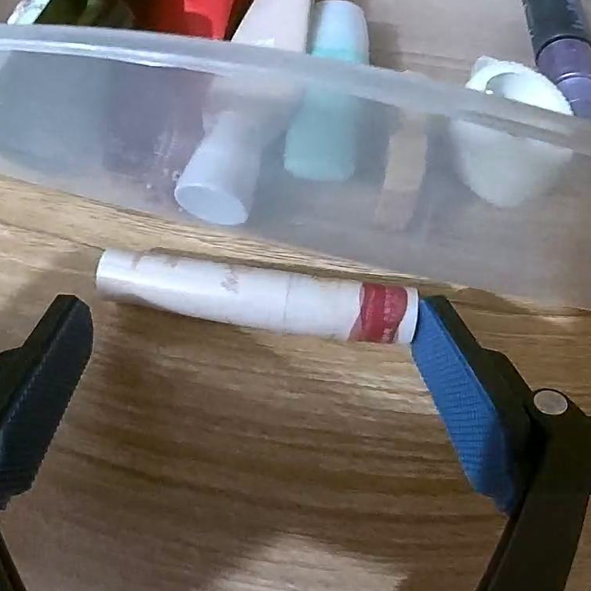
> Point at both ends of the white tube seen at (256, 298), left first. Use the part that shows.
(97, 268) and (416, 320)
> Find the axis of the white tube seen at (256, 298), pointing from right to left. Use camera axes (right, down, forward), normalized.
(-0.98, -0.15, 0.11)
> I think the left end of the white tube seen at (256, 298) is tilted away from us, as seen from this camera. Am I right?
Yep.
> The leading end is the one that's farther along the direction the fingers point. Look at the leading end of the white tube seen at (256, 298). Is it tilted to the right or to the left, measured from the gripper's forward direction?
To the left.
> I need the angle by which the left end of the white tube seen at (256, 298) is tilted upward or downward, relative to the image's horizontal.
Upward by 9°.
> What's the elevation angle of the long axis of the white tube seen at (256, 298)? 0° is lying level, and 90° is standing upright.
3°.
